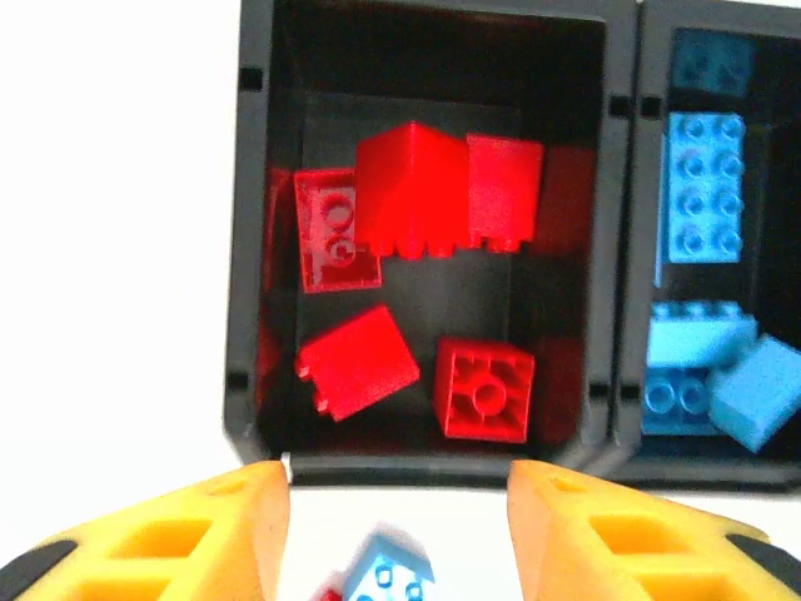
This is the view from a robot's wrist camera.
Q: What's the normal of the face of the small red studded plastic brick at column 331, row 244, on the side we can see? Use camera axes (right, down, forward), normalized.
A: x=0.09, y=0.04, z=-1.00
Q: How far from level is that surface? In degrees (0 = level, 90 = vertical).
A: 2°.
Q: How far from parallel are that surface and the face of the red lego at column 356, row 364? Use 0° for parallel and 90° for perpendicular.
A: 1°.
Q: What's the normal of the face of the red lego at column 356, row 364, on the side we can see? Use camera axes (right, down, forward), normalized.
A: x=0.08, y=0.04, z=-1.00
